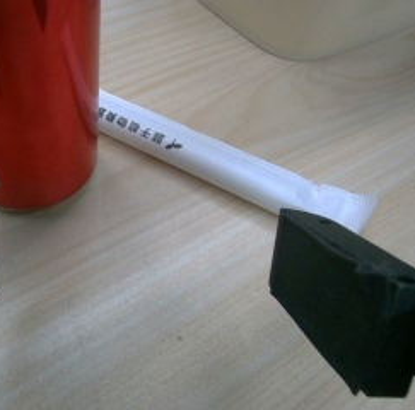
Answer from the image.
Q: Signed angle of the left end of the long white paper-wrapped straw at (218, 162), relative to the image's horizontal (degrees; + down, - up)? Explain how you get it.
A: Ends: left (93, 111); right (365, 223)
Result: -22
